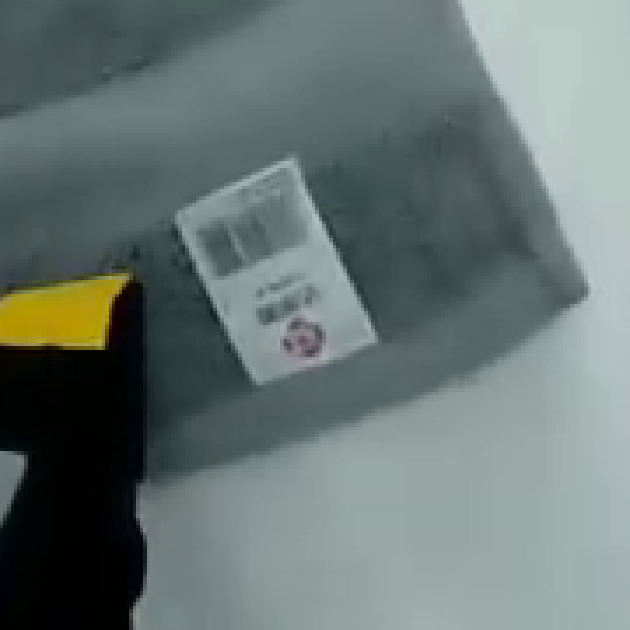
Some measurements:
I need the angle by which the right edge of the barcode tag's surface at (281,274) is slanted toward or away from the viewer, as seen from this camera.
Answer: toward by 8 deg
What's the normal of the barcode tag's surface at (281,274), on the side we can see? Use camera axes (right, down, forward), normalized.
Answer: [-0.10, 0.08, -0.99]
